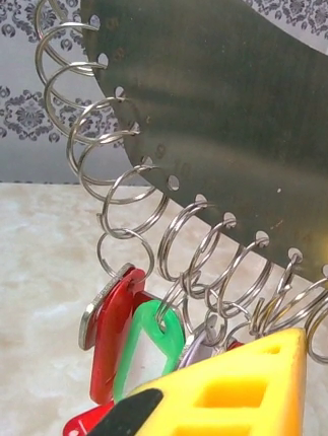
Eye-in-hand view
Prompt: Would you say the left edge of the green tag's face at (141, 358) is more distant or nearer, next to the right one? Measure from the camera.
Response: More distant.

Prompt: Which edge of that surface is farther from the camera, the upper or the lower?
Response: Lower.

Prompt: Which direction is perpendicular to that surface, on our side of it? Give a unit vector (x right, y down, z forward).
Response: (-0.69, 0.18, -0.70)

